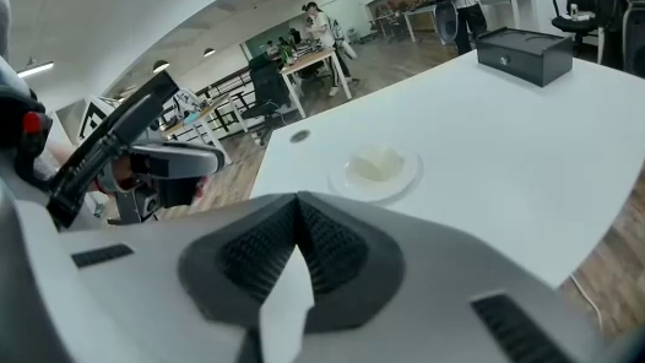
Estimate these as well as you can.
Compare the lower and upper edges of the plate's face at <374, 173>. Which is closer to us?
Lower.
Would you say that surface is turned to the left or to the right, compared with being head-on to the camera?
Left.
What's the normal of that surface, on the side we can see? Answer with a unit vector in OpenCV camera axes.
[-0.32, -0.66, -0.68]
